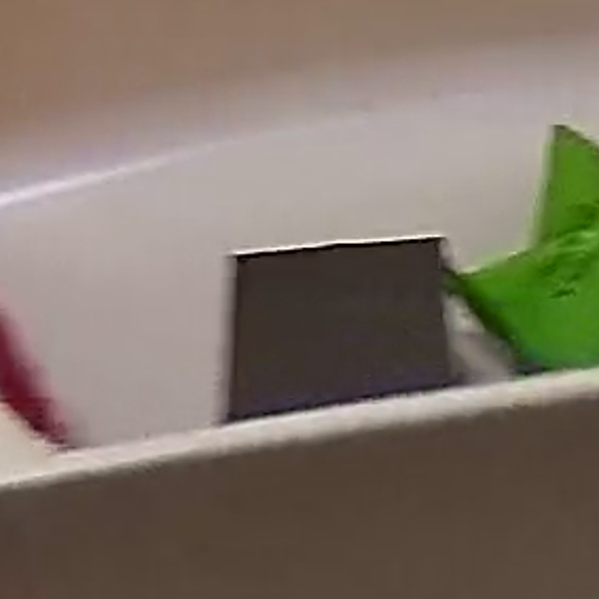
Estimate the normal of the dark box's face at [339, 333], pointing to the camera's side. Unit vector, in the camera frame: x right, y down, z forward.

x=-0.10, y=-0.73, z=-0.68

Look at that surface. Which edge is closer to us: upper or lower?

lower

